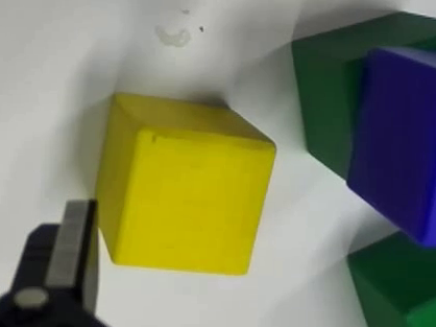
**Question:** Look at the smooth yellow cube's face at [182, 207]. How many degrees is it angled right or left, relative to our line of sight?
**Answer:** 15 degrees right

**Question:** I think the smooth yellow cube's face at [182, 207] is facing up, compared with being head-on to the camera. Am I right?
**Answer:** no

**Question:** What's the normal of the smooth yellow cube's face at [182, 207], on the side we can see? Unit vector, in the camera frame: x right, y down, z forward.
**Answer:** (0.29, 0.33, -0.90)

